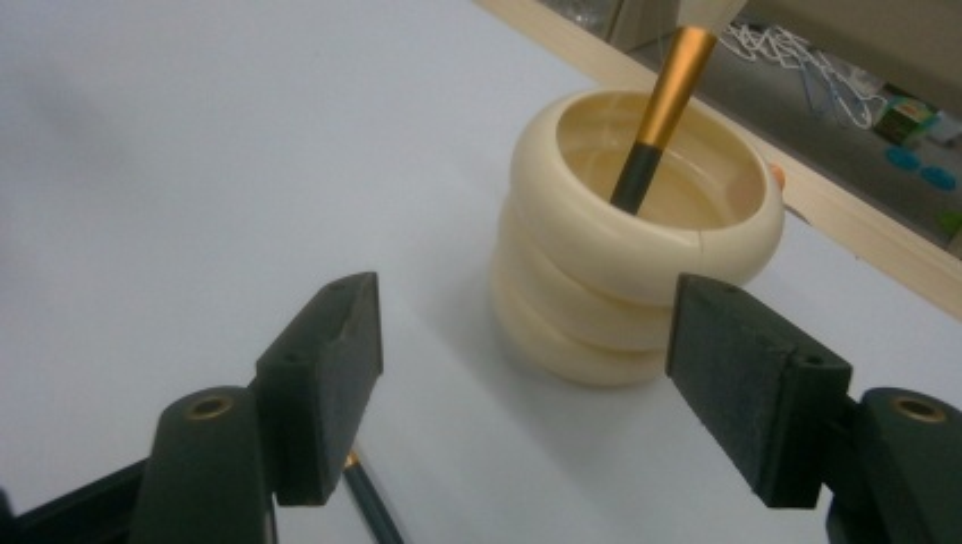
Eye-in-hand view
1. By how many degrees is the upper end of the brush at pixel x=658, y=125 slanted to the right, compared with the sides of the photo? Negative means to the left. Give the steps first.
Ends: upper x=698, y=28; lower x=622, y=210
Result: 23
